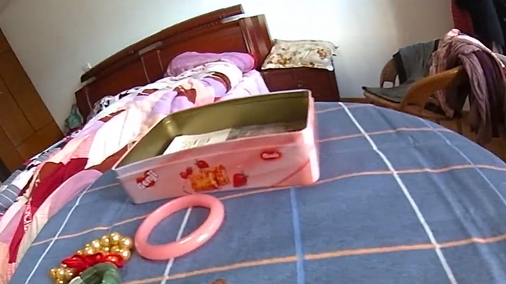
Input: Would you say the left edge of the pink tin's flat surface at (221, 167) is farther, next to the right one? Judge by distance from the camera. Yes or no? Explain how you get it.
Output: Normal (right, down, forward): x=-0.18, y=0.36, z=-0.91
Result: yes
